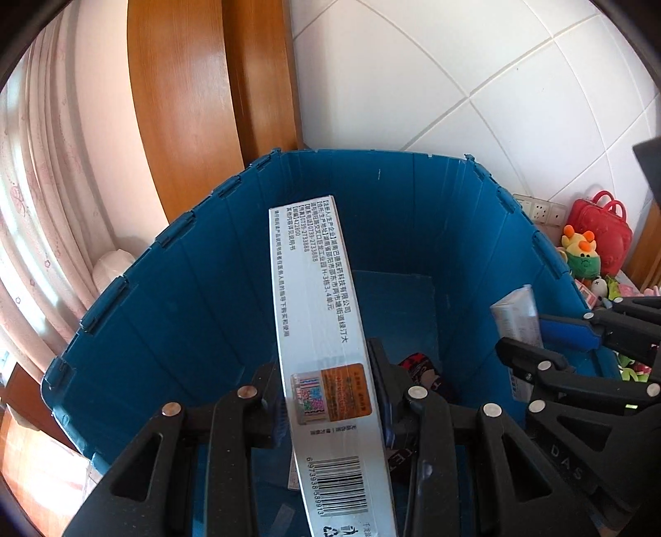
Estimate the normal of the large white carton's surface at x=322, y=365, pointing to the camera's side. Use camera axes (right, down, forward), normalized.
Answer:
x=-0.09, y=-0.50, z=-0.86
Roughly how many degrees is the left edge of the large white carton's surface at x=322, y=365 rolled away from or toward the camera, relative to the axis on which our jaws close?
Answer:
6 deg away.
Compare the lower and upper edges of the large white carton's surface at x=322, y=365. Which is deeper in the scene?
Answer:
Upper.
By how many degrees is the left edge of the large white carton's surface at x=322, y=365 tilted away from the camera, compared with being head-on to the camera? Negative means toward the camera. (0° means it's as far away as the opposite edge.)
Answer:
7
